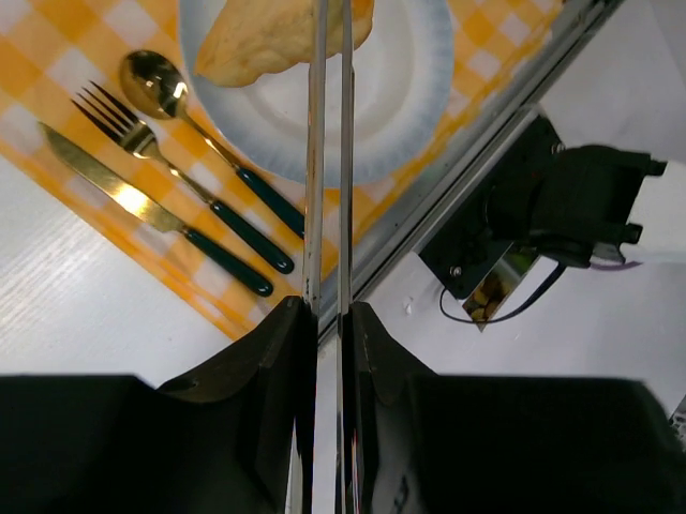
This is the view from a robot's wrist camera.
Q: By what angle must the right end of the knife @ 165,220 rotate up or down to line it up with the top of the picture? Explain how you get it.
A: Ends: right 273,290; left 31,131
Result: turn it 33° up
